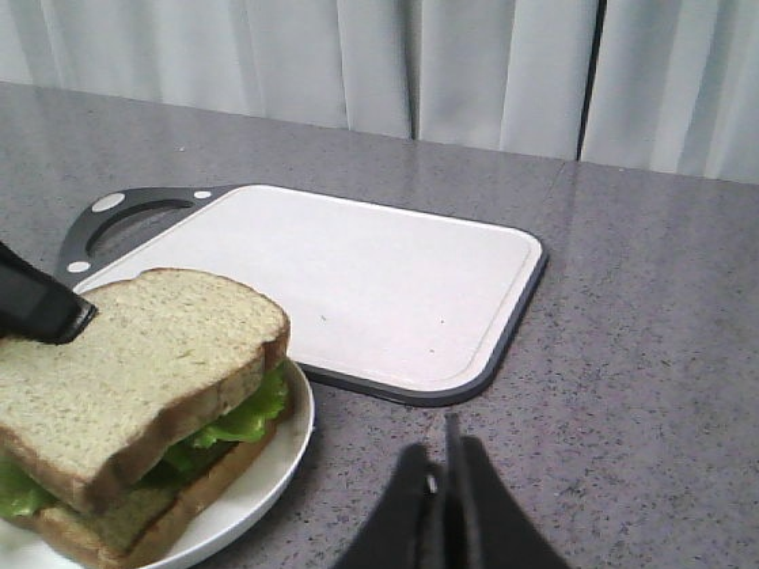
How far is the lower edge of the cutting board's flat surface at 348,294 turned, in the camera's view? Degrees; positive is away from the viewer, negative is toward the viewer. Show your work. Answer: Normal (right, down, forward): (-0.02, -0.86, -0.50)
Result: -59
